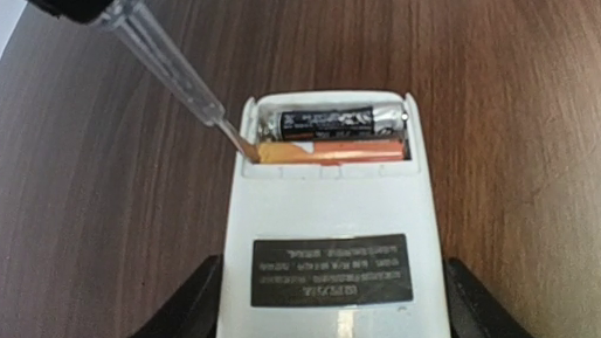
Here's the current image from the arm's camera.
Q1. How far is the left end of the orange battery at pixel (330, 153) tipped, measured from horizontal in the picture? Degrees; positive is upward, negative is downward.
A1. -2

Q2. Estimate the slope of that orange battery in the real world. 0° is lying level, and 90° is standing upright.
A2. 24 deg

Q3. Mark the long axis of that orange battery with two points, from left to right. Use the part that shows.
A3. (257, 155) and (404, 150)

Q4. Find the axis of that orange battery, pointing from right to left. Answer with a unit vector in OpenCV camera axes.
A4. [-1.00, 0.02, 0.09]

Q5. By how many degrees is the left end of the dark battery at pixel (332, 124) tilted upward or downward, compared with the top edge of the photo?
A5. 3 deg down

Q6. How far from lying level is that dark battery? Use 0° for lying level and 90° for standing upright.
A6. 22 deg

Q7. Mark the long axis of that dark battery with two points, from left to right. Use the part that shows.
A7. (258, 127) and (406, 119)

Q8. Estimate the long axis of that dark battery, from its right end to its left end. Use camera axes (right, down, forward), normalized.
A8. [-0.99, 0.04, 0.13]

